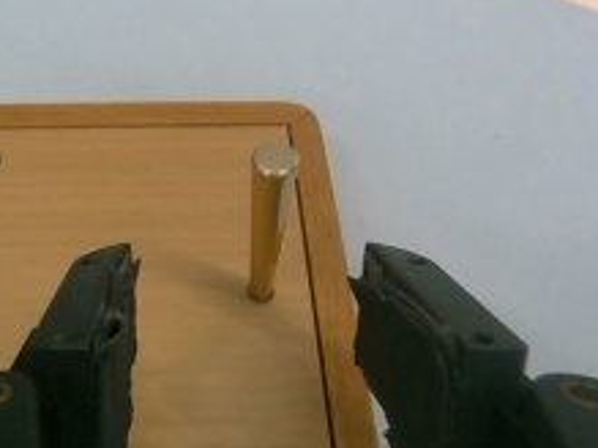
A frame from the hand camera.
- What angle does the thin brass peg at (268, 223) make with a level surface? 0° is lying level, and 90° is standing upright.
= 87 degrees.
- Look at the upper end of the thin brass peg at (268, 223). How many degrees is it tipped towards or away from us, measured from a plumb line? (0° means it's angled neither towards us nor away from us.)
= Away from us by 2 degrees.
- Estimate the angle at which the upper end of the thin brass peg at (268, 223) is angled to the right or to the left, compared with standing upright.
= To the left by 2 degrees.
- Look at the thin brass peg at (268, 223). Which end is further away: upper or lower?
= The lower end.
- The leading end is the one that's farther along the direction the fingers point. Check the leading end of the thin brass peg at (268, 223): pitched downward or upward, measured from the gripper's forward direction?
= Downward.
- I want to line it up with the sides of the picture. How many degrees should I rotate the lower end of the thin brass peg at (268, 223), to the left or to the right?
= Turn it to the right by 7 degrees.
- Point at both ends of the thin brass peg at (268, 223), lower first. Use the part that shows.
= (259, 302) and (277, 143)
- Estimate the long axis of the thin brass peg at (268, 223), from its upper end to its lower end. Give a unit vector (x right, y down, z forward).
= x=-0.11, y=0.61, z=0.78
